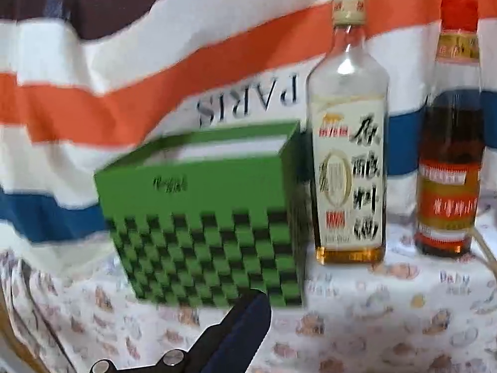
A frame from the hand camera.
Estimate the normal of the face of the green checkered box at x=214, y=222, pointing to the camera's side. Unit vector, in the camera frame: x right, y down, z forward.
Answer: (-0.24, 0.37, -0.90)
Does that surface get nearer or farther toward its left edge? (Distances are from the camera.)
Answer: farther
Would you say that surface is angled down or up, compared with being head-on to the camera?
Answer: down
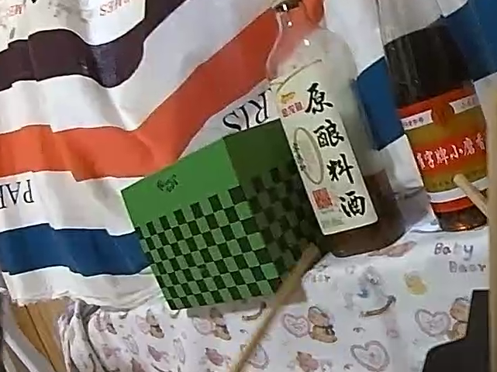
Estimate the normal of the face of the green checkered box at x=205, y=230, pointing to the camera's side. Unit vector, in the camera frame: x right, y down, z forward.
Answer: (-0.60, 0.30, -0.74)
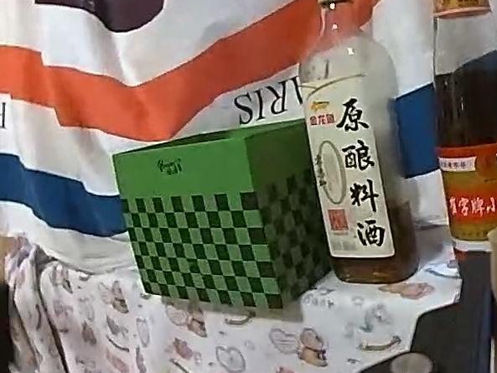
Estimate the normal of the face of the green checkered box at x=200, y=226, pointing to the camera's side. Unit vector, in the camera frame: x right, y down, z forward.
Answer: (-0.61, 0.25, -0.75)
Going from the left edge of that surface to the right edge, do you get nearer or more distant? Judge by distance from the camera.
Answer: nearer
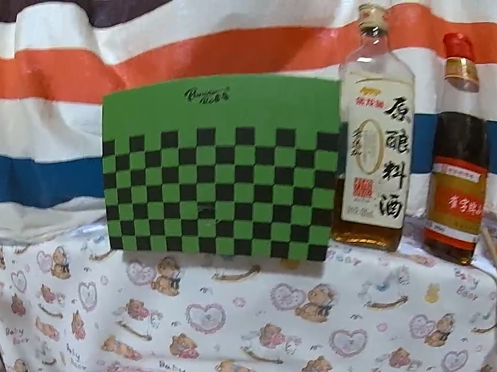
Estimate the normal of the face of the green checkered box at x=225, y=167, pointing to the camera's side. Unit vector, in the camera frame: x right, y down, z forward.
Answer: (-0.13, 0.10, -0.99)
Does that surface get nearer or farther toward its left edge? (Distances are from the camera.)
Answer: farther
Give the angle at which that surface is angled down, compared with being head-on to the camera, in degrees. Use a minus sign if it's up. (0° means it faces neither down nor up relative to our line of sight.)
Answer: 2
